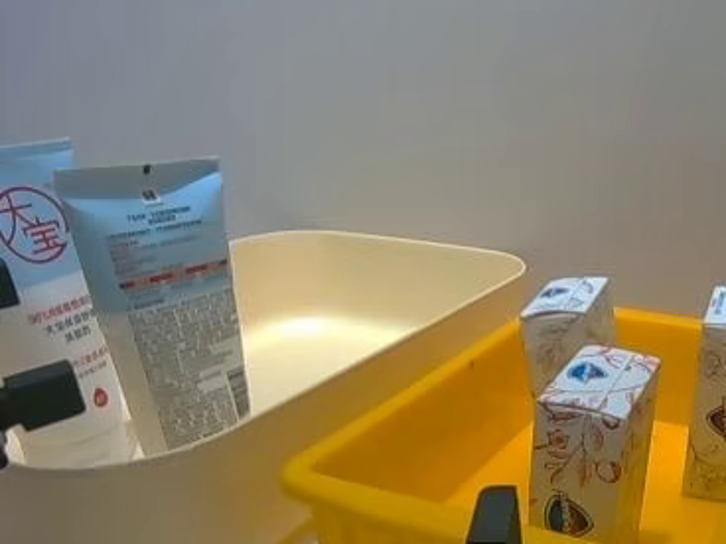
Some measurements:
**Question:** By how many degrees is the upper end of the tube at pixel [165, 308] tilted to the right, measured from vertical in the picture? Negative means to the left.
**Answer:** -13

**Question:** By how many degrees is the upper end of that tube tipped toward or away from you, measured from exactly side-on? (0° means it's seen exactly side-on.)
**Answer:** 19 degrees toward

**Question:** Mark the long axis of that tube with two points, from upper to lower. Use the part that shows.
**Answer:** [131, 163] and [197, 445]

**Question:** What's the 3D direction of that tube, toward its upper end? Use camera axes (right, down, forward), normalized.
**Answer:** x=-0.09, y=-0.95, z=-0.30

